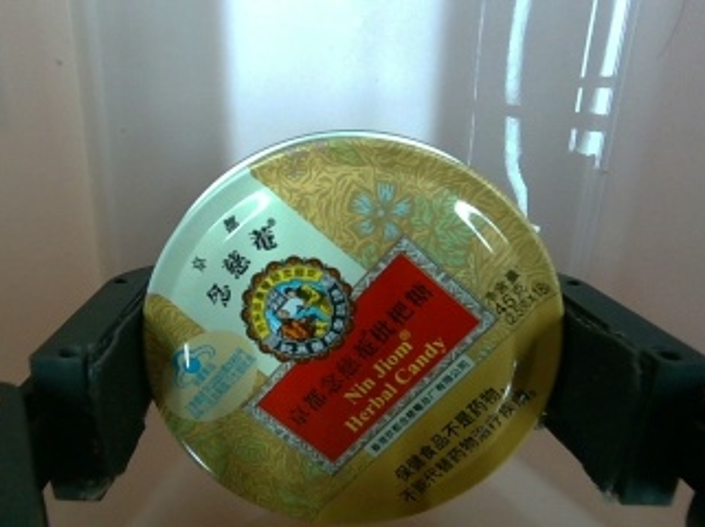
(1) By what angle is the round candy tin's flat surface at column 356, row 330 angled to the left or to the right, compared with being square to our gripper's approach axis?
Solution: 0°.
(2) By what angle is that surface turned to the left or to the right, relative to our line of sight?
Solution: To the right by 8°.
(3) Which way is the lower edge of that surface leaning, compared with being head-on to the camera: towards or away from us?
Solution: Away from us.
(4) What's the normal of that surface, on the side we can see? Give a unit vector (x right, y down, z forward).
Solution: [0.12, 0.24, -0.96]
